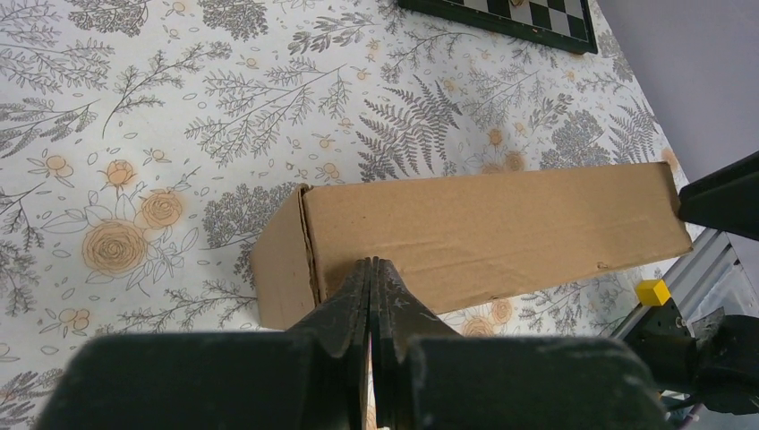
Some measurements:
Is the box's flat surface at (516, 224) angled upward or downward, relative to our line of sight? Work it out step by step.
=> Normal (right, down, forward): x=0.39, y=-0.25, z=-0.89
Result: up
